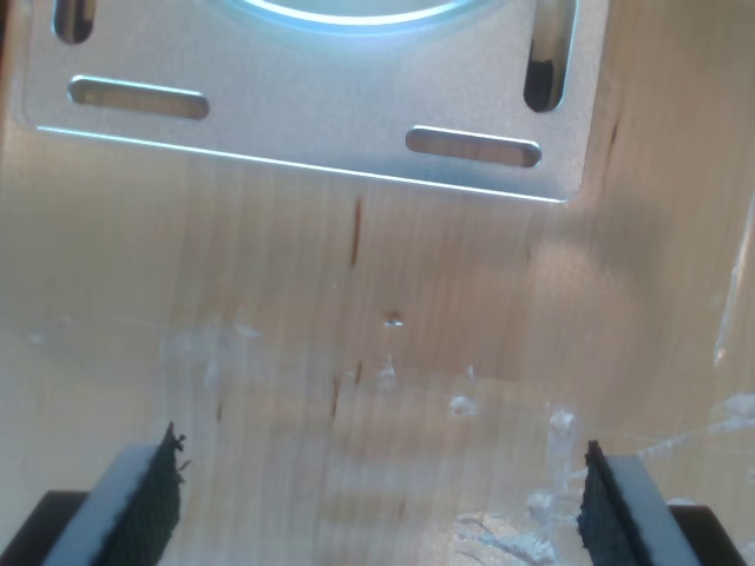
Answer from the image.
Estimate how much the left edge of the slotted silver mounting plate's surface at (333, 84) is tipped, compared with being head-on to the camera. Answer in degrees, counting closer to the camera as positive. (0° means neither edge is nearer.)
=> -3
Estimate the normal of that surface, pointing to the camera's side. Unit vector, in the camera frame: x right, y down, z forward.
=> (0.00, 0.15, -0.99)
